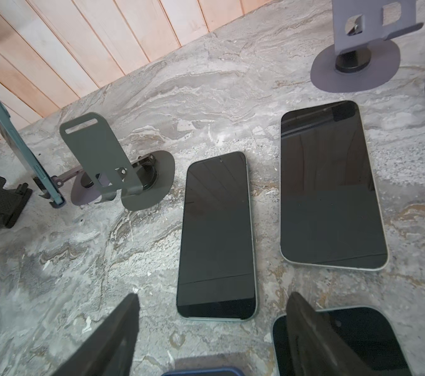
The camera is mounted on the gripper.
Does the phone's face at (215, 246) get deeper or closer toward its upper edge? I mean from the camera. Deeper.
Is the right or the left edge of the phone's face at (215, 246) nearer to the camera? The right edge.
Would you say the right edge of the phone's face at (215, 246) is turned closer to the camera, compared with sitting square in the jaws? Yep.
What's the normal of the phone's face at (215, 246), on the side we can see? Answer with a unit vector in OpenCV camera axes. x=-0.39, y=-0.45, z=-0.81
